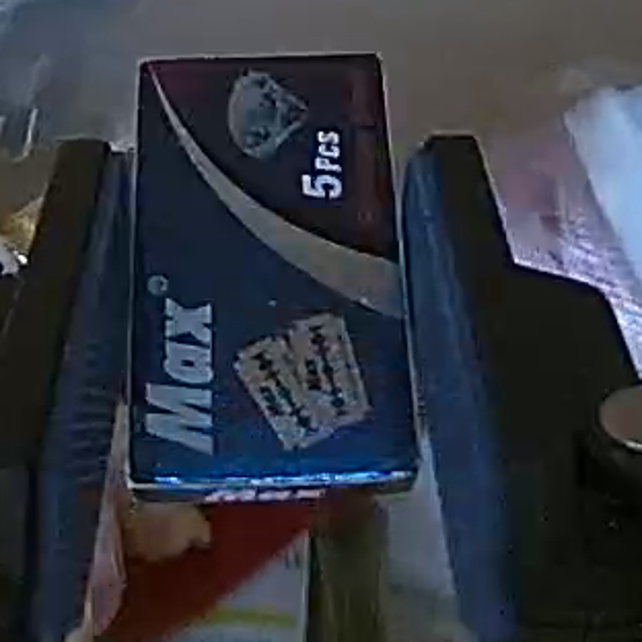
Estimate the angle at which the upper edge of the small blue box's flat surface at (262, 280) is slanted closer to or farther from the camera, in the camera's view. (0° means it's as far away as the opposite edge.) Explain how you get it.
Normal (right, down, forward): x=0.00, y=-0.33, z=-0.94
Result: farther by 21 degrees
